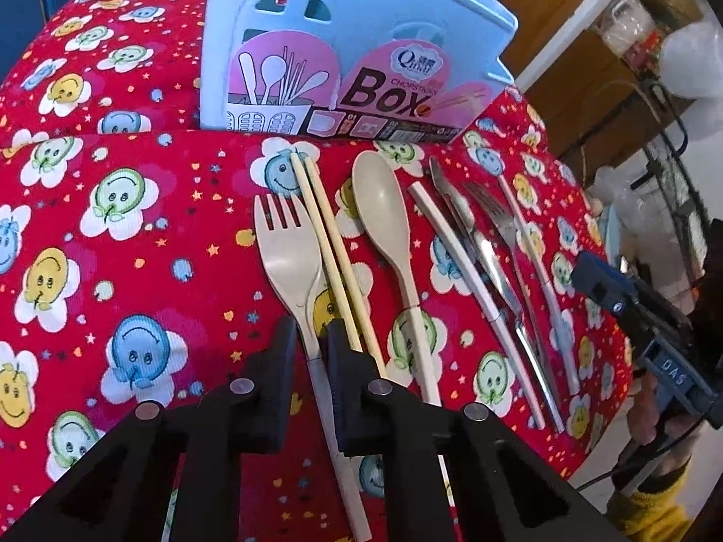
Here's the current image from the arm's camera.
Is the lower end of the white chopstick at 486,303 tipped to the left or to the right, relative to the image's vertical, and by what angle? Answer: right by 28 degrees
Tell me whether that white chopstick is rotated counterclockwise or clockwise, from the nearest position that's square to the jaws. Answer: CCW
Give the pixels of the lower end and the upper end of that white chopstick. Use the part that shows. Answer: 543,428 and 412,184
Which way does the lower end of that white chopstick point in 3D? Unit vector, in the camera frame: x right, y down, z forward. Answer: [0.53, 0.85, -0.04]
